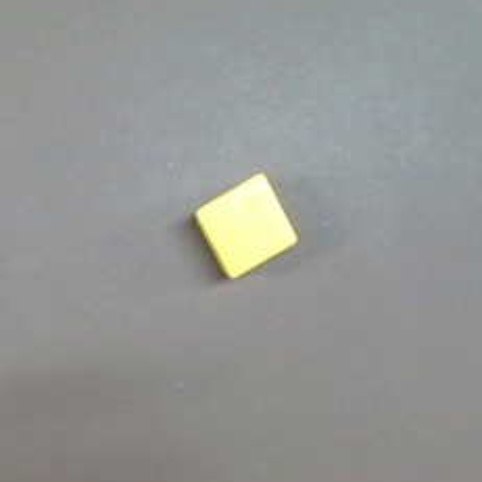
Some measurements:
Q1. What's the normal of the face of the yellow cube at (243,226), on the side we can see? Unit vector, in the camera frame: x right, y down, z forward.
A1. [0.04, 0.04, -1.00]

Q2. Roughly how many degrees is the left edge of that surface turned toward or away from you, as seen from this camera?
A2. Toward by 2°.

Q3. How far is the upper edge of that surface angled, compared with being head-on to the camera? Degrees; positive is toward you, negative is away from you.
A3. 1

